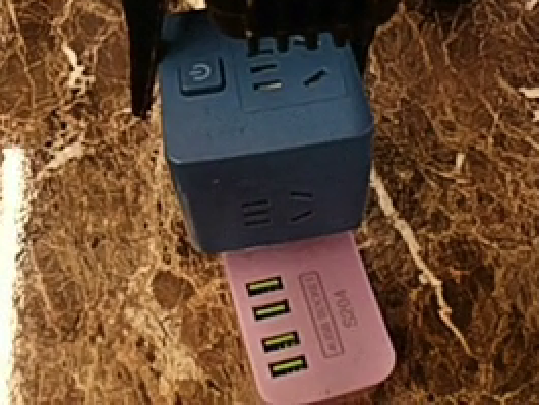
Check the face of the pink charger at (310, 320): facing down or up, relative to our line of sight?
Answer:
Up
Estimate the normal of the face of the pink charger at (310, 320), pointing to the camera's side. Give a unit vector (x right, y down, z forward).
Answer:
x=0.00, y=-0.40, z=-0.92
